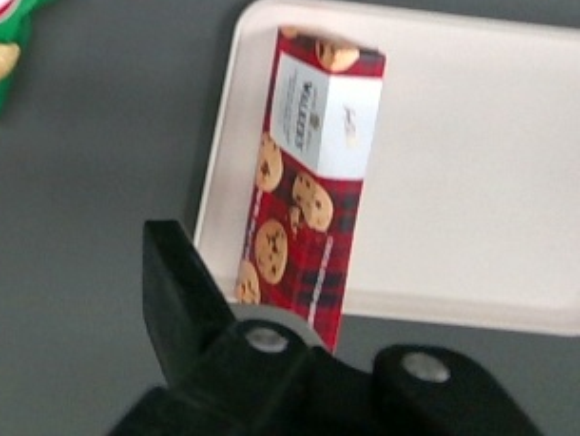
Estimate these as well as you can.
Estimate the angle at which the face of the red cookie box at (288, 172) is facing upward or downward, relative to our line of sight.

3 degrees downward

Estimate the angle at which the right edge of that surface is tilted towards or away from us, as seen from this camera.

60 degrees towards us

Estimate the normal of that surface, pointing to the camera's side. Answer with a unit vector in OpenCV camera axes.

(-0.87, 0.04, -0.49)

